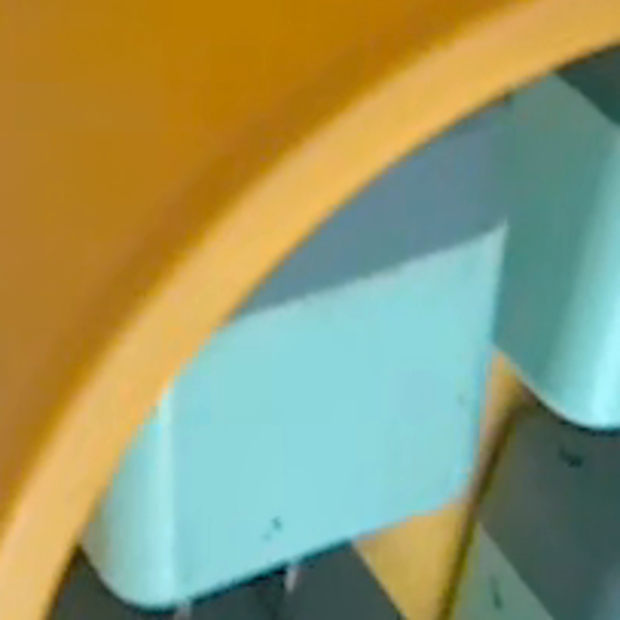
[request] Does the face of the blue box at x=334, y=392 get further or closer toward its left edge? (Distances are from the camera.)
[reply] closer
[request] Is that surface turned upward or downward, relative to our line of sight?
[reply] down
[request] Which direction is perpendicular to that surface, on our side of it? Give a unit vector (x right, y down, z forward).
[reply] [0.51, 0.56, -0.65]
